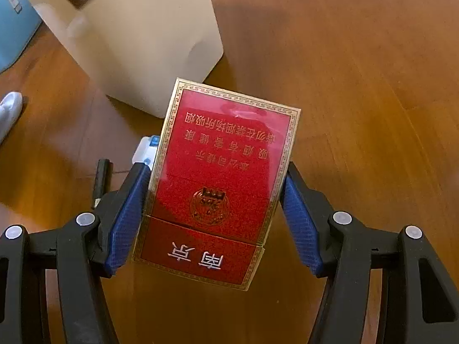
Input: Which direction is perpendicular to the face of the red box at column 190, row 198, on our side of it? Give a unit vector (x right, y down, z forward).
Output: (0.00, 0.06, -1.00)
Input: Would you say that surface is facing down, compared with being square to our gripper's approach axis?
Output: No
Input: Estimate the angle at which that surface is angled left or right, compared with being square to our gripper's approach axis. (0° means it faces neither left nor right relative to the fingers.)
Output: 4° left
